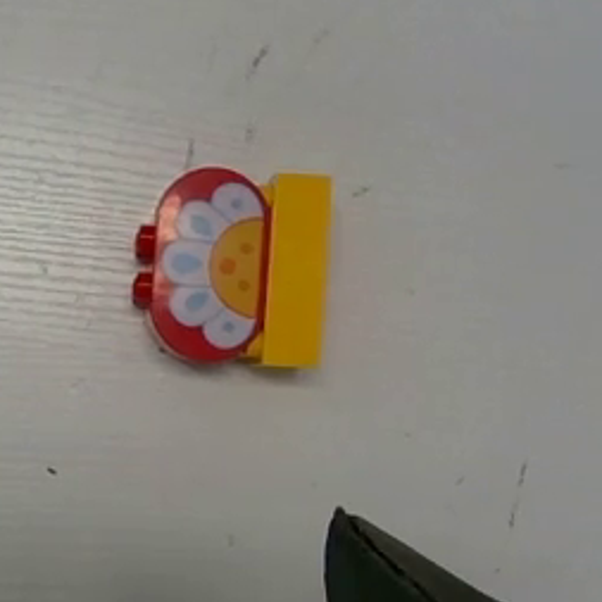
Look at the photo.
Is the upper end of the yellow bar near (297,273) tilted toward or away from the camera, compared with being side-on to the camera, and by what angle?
7° away.
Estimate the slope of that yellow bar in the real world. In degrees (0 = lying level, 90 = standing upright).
0°.
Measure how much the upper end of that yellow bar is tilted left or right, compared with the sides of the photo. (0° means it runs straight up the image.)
6° right.
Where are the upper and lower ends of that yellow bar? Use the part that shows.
(307,174) and (287,369)
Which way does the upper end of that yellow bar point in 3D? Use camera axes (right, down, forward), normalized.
[0.09, -0.99, 0.10]
